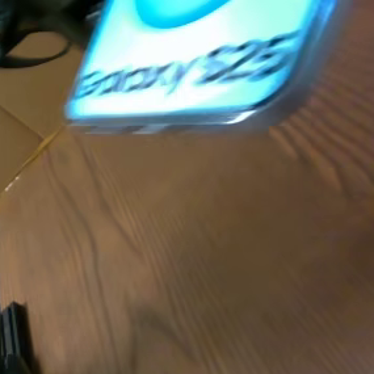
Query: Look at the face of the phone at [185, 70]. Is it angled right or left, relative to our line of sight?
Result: Left.
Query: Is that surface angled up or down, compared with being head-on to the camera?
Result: Up.
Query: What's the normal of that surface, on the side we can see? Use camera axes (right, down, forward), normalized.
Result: (-0.55, -0.36, -0.76)
